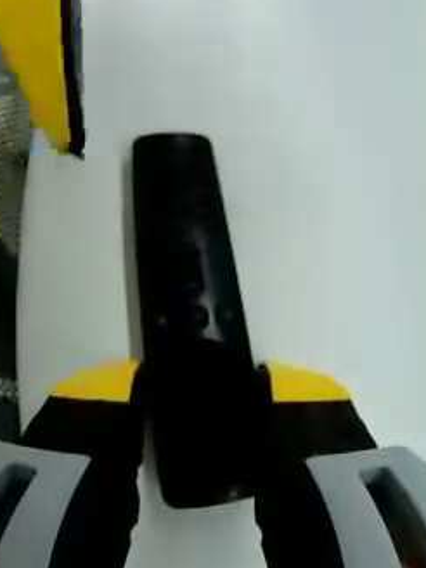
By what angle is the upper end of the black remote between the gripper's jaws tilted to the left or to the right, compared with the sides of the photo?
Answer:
left by 6°
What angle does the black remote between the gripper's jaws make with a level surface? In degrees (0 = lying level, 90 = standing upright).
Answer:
6°
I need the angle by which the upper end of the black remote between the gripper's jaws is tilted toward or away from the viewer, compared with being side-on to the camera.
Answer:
away by 23°
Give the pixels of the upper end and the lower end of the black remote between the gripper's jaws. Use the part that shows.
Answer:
column 174, row 133 and column 214, row 505
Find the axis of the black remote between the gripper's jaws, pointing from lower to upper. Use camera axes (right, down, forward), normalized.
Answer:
(-0.13, -0.91, 0.39)
